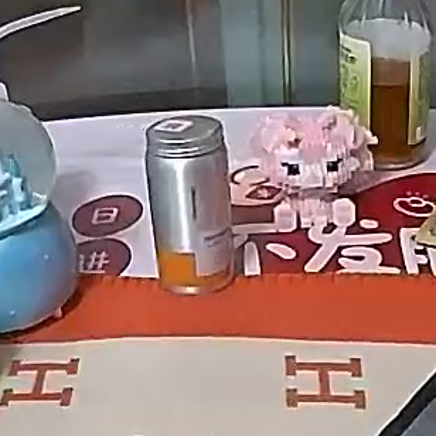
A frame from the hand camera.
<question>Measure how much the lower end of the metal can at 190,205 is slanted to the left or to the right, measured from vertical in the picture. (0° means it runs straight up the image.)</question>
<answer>to the right by 3°</answer>
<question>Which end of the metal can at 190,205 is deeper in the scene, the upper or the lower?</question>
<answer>the lower end</answer>
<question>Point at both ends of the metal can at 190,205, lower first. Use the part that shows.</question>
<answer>195,293 and 186,116</answer>
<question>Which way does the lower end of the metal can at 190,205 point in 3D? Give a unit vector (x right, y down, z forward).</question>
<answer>(0.03, 0.92, 0.39)</answer>
